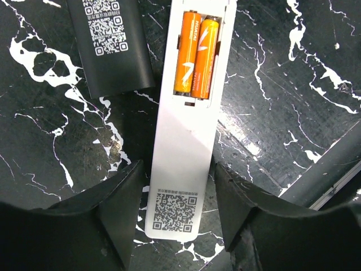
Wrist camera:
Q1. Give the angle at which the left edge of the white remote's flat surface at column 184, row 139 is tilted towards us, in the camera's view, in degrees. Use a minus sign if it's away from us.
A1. 4

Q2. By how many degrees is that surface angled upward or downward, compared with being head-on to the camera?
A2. 12° downward

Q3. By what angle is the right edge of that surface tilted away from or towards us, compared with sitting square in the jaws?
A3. 3° away from us

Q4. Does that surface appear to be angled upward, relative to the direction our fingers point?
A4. yep

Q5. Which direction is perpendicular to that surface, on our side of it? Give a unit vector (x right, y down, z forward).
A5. (0.06, 0.18, -0.98)

